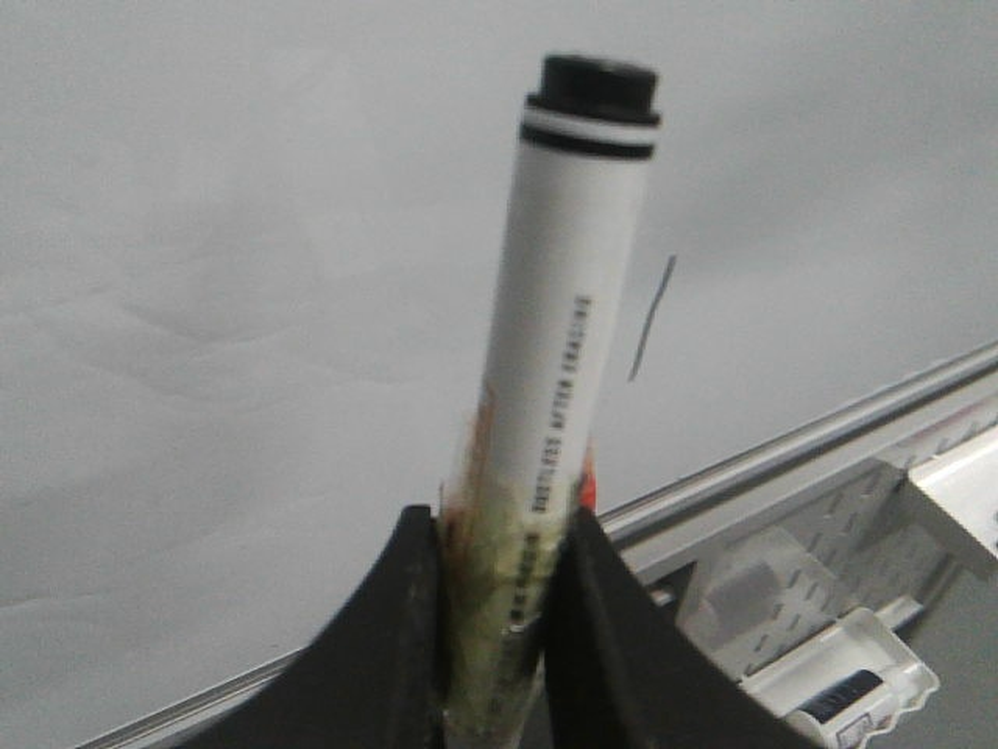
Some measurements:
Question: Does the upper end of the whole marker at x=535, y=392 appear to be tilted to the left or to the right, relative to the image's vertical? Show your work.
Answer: Ends: upper x=597, y=58; lower x=470, y=745
Result: To the right.

